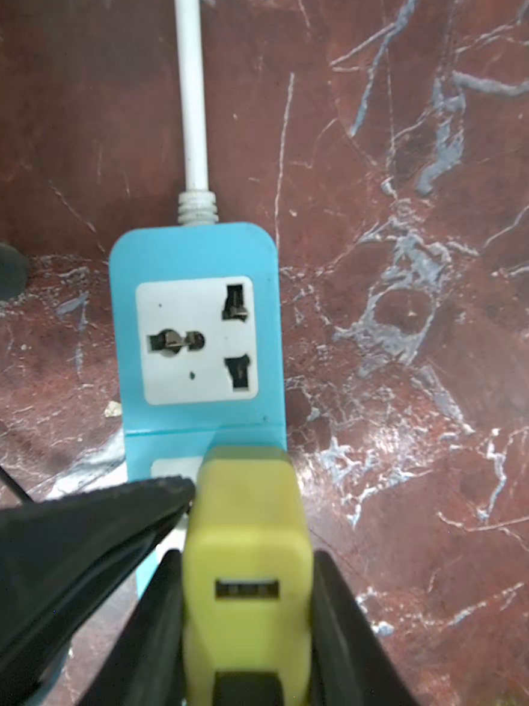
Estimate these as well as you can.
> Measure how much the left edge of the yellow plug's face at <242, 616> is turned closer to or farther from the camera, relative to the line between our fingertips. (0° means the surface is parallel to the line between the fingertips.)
2 degrees farther
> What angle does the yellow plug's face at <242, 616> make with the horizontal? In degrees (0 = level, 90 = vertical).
3 degrees
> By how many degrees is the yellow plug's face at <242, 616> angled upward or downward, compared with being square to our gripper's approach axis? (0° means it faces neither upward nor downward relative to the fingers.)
23 degrees up
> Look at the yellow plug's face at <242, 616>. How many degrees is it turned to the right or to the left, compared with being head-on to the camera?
3 degrees left
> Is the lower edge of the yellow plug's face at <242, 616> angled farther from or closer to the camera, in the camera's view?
farther
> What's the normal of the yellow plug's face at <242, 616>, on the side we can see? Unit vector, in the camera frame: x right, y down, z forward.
(0.01, 0.09, -1.00)
